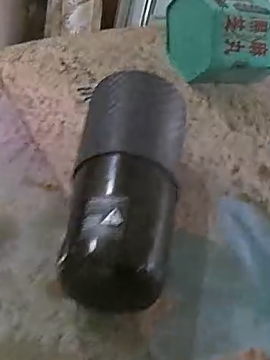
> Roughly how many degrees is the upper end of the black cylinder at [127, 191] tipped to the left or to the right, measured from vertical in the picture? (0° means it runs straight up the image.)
8 degrees to the right
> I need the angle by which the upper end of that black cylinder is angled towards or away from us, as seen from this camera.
37 degrees away from us
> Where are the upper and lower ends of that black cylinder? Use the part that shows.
[143, 70] and [110, 313]
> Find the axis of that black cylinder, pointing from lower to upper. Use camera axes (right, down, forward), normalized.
x=0.10, y=-0.81, z=0.58
